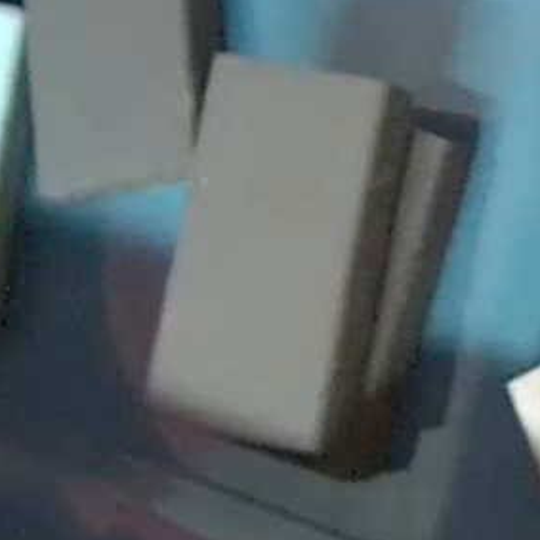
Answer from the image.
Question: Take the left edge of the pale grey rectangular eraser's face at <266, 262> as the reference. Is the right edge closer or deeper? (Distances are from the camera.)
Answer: closer

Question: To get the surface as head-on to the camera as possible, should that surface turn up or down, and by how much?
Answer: turn it 4° down

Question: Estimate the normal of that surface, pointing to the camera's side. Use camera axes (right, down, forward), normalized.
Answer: [-0.49, -0.06, -0.87]

